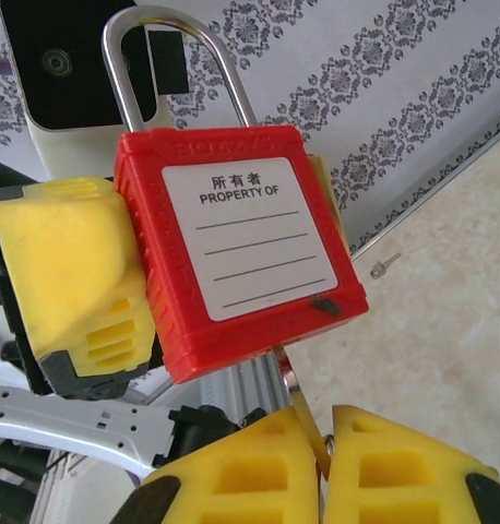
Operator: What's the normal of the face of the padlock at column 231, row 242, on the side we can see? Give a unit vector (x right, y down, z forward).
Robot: [0.32, -0.30, -0.90]
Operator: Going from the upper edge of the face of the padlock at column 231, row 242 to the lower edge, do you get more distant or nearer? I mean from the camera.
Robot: nearer
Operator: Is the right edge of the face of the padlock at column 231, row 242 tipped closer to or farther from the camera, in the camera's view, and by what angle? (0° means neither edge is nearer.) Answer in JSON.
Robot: {"direction": "farther", "degrees": 17}
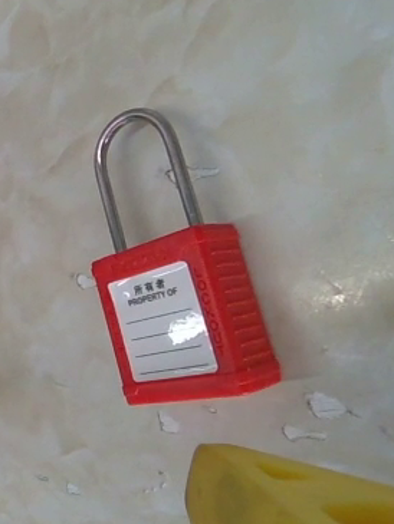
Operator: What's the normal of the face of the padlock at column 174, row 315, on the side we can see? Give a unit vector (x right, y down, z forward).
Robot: [-0.50, 0.06, -0.86]
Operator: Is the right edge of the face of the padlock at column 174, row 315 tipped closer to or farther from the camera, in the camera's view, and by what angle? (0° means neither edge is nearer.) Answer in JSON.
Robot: {"direction": "closer", "degrees": 33}
